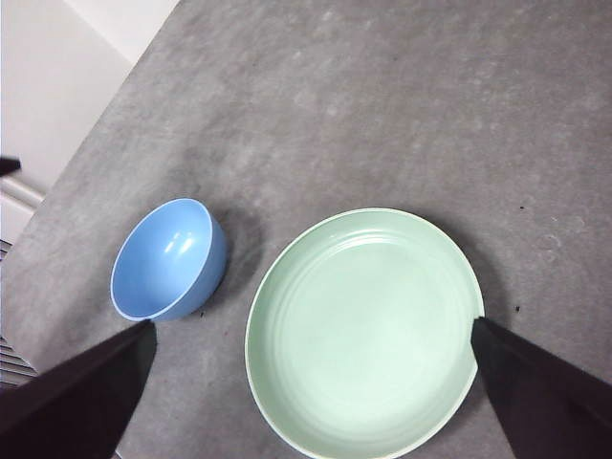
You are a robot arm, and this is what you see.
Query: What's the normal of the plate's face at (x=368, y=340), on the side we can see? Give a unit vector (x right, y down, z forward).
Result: x=-0.46, y=-0.42, z=-0.78
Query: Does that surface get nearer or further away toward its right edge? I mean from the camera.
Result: Nearer
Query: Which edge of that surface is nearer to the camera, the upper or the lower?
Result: The lower edge
